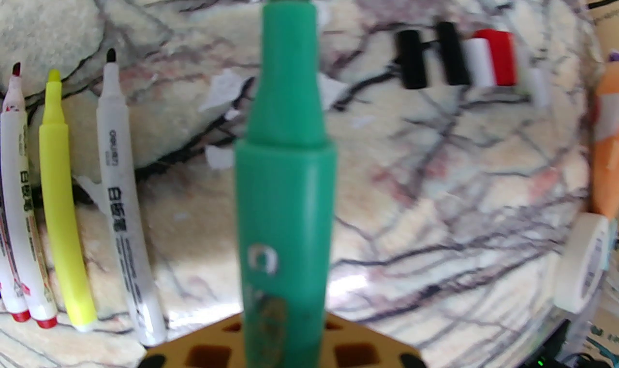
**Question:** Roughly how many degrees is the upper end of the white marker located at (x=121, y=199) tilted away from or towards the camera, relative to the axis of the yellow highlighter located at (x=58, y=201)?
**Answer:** away from the camera by 1°

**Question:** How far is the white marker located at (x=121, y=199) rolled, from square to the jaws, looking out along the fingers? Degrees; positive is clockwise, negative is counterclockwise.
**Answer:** -8

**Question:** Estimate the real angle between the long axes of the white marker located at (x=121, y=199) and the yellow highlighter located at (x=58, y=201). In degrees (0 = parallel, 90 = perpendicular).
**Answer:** 3°

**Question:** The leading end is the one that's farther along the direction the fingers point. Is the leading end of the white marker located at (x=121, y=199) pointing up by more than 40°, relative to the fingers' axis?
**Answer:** yes

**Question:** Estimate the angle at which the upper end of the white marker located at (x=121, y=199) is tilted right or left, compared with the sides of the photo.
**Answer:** left by 9°

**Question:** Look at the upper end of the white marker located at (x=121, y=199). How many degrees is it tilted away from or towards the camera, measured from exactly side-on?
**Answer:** towards the camera by 6°

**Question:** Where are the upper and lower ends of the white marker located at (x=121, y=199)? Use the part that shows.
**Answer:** (x=111, y=48) and (x=156, y=344)

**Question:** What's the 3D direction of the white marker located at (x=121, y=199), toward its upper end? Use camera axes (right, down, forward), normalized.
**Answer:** [-0.11, -0.99, -0.11]

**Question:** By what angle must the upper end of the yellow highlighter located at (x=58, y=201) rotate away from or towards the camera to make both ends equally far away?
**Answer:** turn it away from the camera by 7°

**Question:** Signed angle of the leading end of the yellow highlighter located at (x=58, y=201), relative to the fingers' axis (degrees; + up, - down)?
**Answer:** 64

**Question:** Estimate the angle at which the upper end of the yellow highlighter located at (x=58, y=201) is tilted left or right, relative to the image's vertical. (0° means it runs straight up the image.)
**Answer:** left by 7°

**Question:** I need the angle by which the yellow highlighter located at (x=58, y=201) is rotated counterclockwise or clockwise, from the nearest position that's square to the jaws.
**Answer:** counterclockwise by 4°

